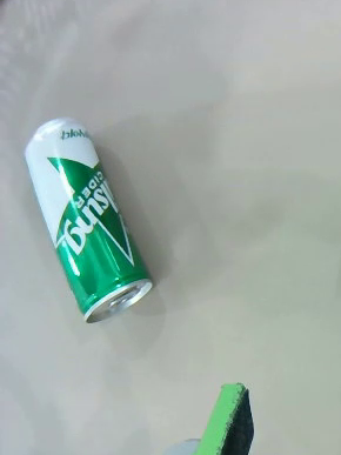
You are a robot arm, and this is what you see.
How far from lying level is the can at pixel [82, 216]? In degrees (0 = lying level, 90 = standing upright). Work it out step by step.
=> Ends: upper [49, 121]; lower [124, 308]
Axis, lower to upper (right, down, forward): (-0.45, -0.85, 0.26)
Up: (-0.44, -0.09, -0.89)
Result: 2°
